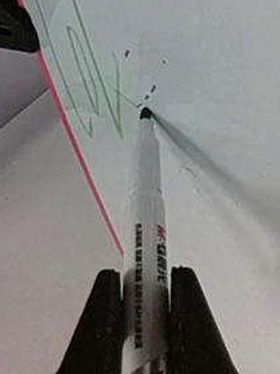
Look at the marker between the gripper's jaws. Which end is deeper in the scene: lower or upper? upper
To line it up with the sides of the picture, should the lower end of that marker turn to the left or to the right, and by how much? 0°
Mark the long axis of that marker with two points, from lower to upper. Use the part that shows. <145, 373> and <147, 108>
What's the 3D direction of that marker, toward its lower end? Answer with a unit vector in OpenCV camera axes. x=-0.02, y=0.69, z=-0.72
